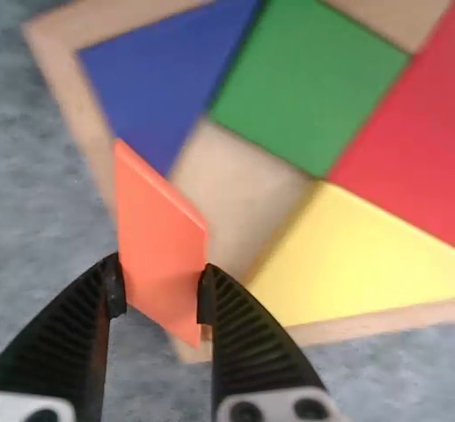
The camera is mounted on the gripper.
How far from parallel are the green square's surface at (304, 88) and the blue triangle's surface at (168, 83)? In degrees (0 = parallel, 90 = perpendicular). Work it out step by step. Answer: Normal (right, down, forward): [0.06, 0.45, -0.89]
Other normal: [0.05, 0.46, -0.88]
Result: 1°.
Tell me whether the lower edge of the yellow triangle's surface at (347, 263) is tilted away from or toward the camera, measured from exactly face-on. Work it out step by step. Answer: Normal (right, down, forward): [0.06, 0.44, -0.90]
Result: Away.
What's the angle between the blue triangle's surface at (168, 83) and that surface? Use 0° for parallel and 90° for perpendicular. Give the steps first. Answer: Normal (right, down, forward): [0.05, 0.46, -0.88]
Other normal: [0.06, 0.44, -0.90]
Result: 2°.
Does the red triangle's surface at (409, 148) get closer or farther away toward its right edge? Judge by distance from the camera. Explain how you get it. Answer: Normal (right, down, forward): [0.08, 0.43, -0.90]
Result: Farther away.
